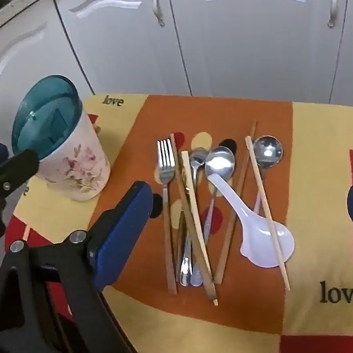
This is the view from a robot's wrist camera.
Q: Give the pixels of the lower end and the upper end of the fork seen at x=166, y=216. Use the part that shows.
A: x=172, y=294 and x=166, y=138
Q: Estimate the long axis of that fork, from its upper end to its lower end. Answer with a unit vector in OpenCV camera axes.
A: (0.01, 0.84, -0.54)
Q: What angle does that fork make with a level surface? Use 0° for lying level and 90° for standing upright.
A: 0°
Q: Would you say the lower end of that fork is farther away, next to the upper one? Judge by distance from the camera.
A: nope
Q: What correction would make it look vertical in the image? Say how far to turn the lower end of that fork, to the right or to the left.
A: turn it left by 2°
